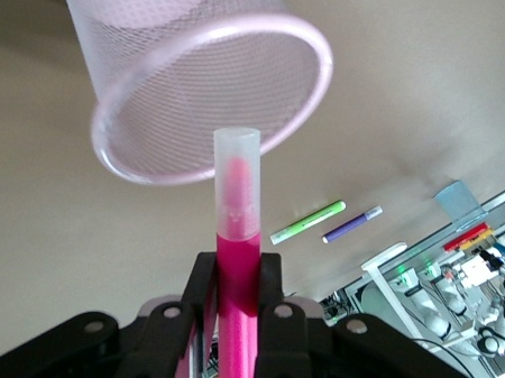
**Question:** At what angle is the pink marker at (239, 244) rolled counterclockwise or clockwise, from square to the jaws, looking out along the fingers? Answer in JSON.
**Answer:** {"direction": "CW", "degrees": 2}

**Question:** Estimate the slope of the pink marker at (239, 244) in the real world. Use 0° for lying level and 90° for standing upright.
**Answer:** 43°

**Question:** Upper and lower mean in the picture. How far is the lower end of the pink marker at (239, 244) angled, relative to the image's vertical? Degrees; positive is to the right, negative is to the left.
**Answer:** 0

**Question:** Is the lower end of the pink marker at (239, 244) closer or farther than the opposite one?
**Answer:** farther

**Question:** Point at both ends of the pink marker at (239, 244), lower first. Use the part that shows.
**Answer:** (239, 377) and (238, 128)

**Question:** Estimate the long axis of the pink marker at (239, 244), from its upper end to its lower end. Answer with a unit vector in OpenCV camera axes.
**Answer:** (0.00, 0.95, 0.32)

